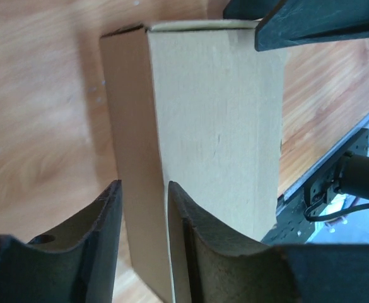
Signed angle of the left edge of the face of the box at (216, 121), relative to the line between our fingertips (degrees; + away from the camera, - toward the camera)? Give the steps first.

Normal (right, down, forward): x=0.68, y=0.20, z=-0.70
Line between the fingertips: x=0.99, y=0.01, z=0.15
Result: -35

